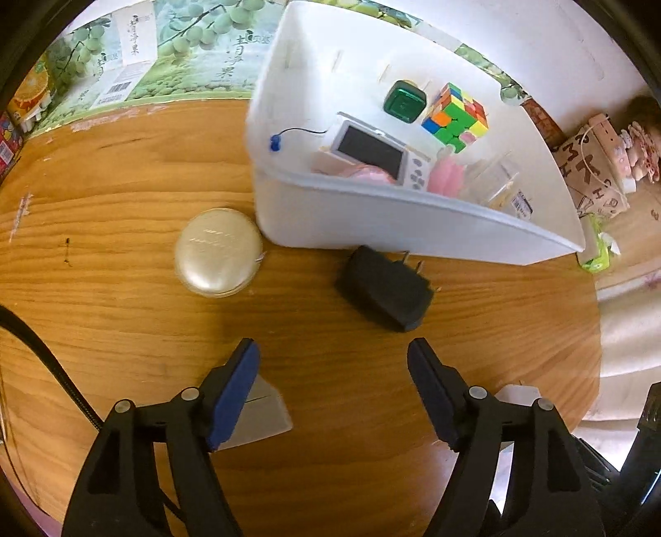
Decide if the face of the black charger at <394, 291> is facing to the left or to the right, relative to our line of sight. To the right
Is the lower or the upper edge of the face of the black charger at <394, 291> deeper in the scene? The upper edge
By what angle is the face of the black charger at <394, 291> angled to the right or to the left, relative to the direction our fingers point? 14° to the right
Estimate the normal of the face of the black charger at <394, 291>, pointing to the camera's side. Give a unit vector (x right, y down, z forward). [0.23, -0.25, -0.94]
